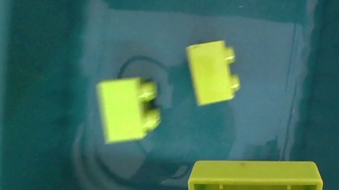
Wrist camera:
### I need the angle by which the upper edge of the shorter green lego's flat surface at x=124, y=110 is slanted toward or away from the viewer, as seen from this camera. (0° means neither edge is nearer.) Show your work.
Normal (right, down, forward): [-0.06, 0.05, -1.00]
Result: Toward by 6 degrees.

